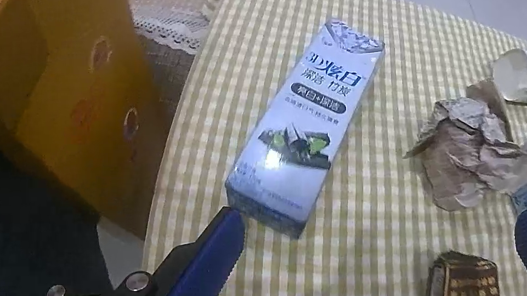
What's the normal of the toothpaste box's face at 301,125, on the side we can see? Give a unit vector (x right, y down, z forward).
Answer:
(0.04, -0.46, -0.89)
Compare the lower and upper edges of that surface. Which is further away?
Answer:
The upper edge.
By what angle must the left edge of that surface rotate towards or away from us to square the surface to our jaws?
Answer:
Turn it 19 deg away from us.
